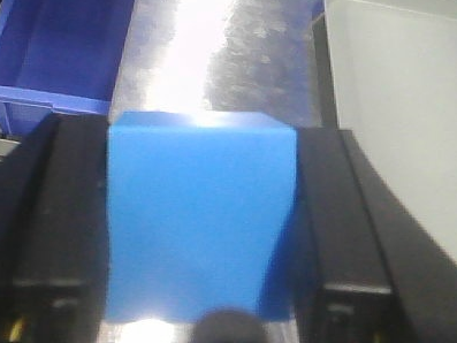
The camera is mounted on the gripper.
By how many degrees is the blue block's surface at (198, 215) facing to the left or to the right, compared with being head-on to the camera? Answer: 5° right.
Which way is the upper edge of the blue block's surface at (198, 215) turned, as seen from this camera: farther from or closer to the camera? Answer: Closer.
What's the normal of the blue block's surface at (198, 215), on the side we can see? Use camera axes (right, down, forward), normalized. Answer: [0.13, 0.39, -0.91]
